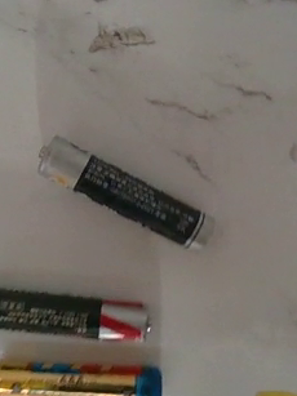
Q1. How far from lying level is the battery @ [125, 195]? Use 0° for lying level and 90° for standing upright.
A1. 1°

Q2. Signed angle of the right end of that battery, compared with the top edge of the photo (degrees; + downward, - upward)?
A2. 28

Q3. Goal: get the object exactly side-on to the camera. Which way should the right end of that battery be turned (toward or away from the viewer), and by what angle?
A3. turn it toward the viewer by 5°

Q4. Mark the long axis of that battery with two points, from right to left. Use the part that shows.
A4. [208, 239] and [41, 150]

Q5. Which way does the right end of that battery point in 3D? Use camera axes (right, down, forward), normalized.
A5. (0.88, 0.47, 0.12)

